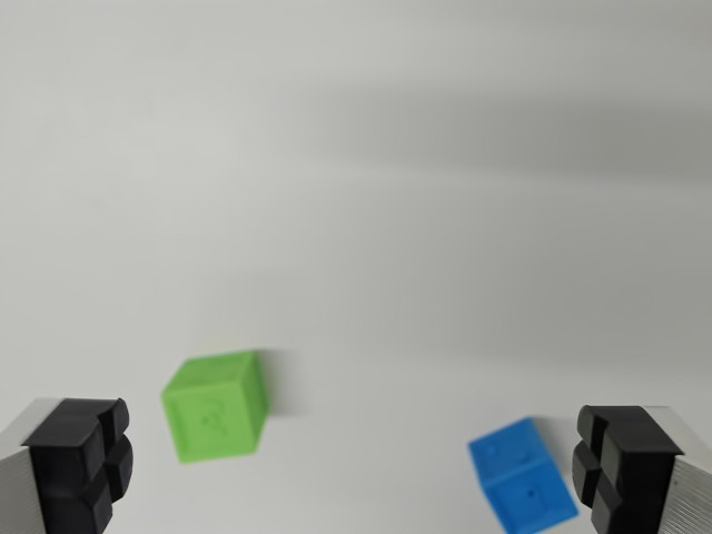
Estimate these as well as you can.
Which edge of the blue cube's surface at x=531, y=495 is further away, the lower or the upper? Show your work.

Normal (right, down, forward): x=-0.02, y=0.35, z=-0.94
Result: The lower edge

